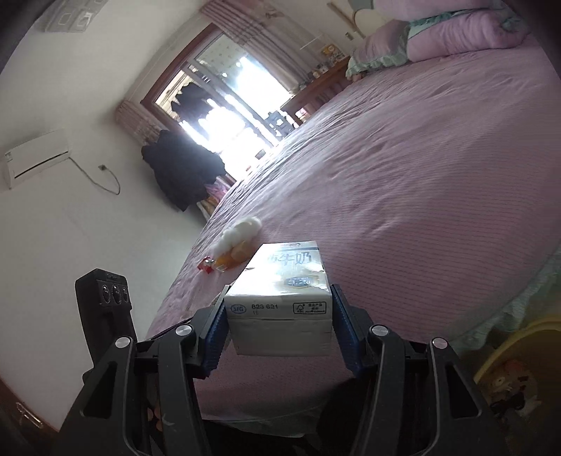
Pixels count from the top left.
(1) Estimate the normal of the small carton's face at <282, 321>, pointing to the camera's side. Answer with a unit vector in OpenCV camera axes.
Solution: (-0.09, 0.10, -0.99)
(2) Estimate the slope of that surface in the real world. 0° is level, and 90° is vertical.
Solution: 68°
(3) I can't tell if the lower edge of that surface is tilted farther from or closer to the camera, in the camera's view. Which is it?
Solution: farther
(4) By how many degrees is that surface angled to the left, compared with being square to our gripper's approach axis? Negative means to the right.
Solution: 6
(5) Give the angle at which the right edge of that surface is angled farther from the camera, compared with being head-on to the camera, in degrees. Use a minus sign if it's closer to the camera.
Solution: -6
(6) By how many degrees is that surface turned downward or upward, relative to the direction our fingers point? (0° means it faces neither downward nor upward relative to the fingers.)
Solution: up by 7°
